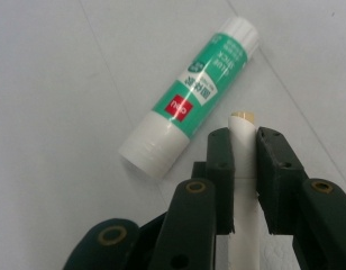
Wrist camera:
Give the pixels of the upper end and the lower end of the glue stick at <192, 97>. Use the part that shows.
<248, 21> and <138, 170>
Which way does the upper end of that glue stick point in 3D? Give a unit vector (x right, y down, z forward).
(0.58, -0.81, 0.14)
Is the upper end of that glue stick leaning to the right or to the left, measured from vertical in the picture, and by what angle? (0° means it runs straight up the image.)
right by 36 degrees
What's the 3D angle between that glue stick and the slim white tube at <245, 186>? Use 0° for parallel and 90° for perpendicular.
34 degrees
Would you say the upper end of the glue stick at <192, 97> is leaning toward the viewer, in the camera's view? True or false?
false
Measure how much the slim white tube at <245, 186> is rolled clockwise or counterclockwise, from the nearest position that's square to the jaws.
CCW by 2 degrees
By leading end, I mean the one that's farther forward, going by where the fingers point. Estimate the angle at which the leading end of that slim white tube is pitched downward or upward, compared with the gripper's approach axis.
up by 60 degrees
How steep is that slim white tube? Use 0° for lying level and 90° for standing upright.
5 degrees
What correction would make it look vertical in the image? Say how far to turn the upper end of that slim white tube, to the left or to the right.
turn it right by 3 degrees
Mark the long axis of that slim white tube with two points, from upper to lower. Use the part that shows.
<241, 111> and <248, 269>
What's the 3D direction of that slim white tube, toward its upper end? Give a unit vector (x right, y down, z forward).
(0.01, -0.98, 0.21)
